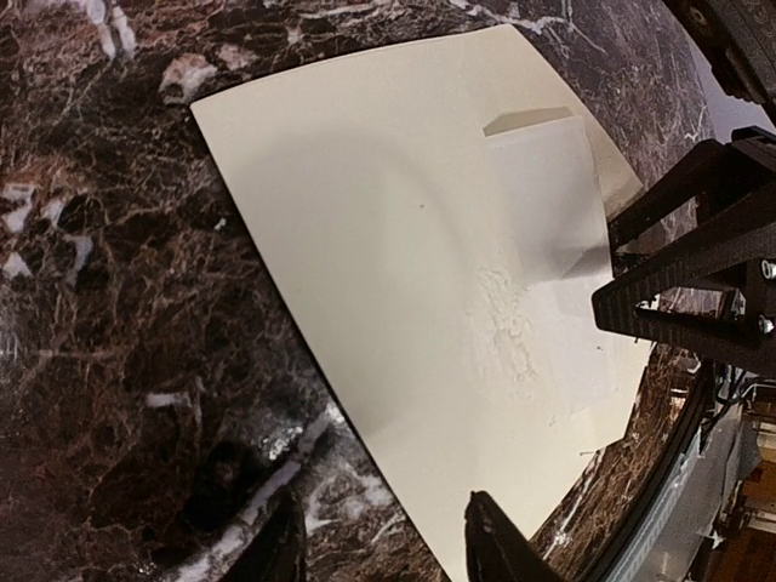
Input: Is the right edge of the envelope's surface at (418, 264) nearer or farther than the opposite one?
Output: farther
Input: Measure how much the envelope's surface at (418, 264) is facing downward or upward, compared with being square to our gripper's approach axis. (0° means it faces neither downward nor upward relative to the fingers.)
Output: 22° up
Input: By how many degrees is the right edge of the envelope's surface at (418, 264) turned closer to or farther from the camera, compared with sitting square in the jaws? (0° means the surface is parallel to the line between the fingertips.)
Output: 32° farther
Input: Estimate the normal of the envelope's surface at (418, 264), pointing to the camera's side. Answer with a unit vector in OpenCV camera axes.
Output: (0.54, 0.02, -0.84)
